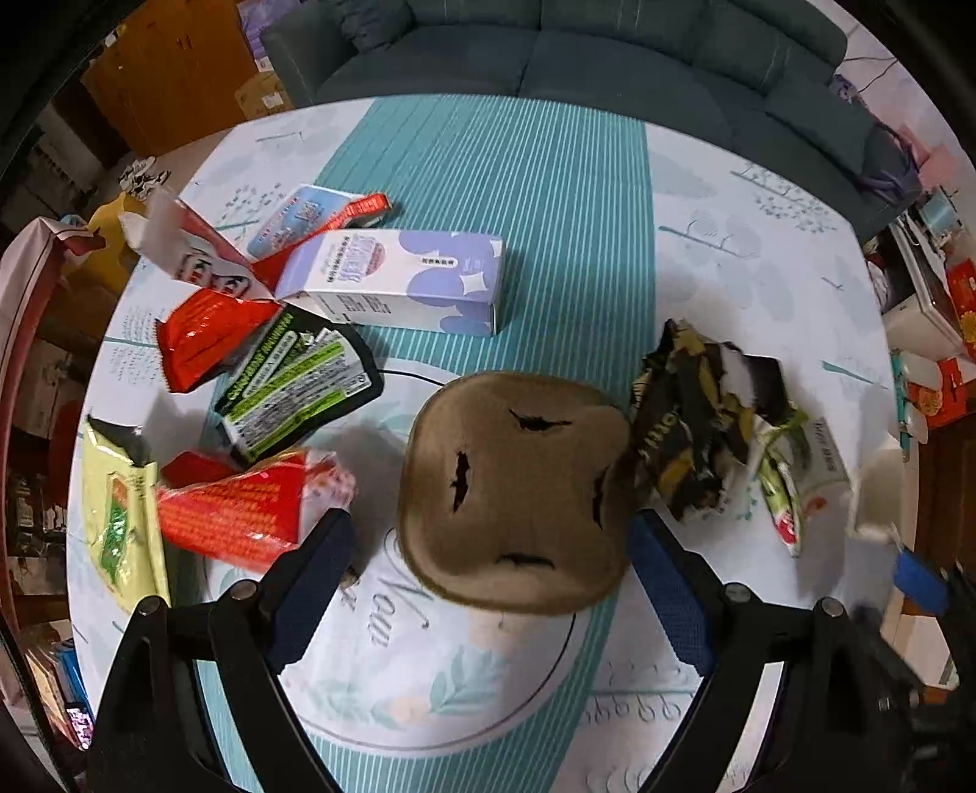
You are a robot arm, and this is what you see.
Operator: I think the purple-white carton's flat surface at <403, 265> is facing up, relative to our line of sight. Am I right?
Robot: Yes.
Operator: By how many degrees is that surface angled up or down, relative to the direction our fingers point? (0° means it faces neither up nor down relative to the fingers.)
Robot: Up by 26 deg.
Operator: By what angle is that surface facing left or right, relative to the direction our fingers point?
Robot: Left by 2 deg.
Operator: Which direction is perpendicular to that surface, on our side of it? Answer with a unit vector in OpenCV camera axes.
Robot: [-0.02, -0.23, -0.97]
